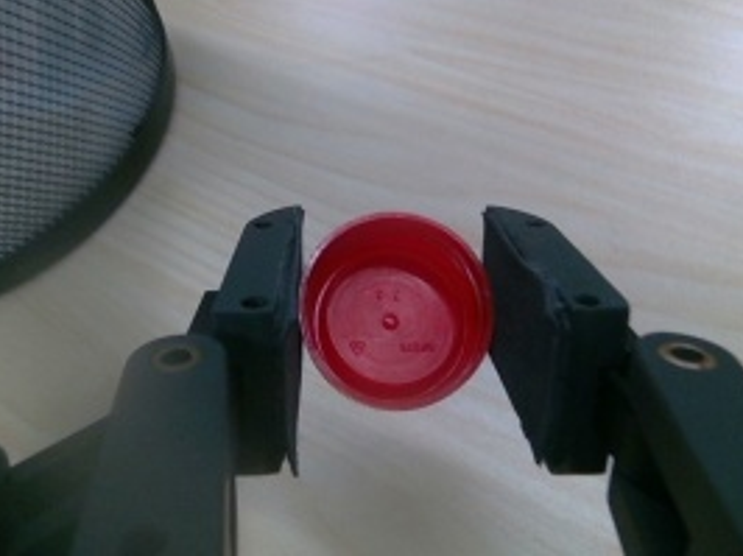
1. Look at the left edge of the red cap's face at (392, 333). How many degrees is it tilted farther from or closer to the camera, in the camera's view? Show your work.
Normal (right, down, forward): (0.02, -0.20, -0.98)
Result: Closer to the camera by 3 degrees
